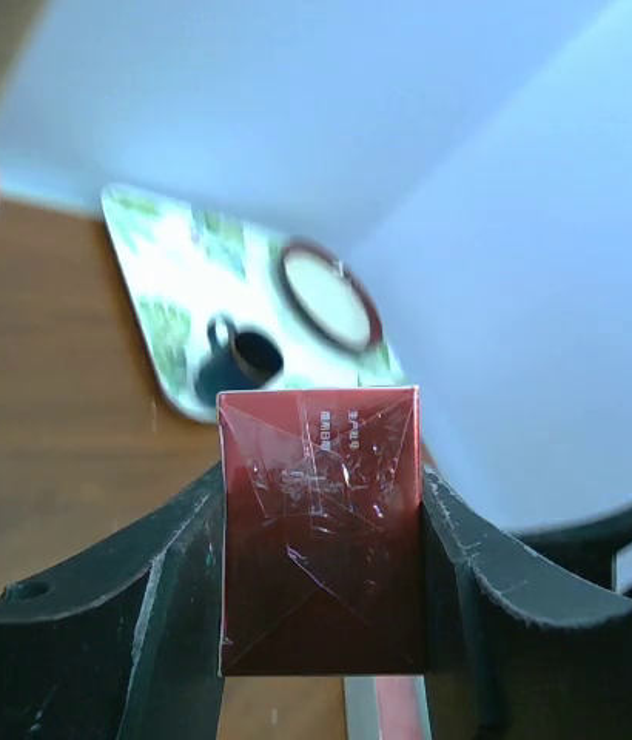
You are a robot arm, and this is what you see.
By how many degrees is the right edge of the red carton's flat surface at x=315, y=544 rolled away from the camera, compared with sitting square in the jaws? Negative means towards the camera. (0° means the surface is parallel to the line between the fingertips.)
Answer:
-3
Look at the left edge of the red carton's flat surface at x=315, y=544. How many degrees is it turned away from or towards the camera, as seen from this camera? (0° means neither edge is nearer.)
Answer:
7 degrees away
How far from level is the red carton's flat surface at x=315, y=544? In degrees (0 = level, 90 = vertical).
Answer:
56 degrees
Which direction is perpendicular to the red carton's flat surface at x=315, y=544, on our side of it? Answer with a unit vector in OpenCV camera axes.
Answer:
x=-0.12, y=-0.17, z=-0.98
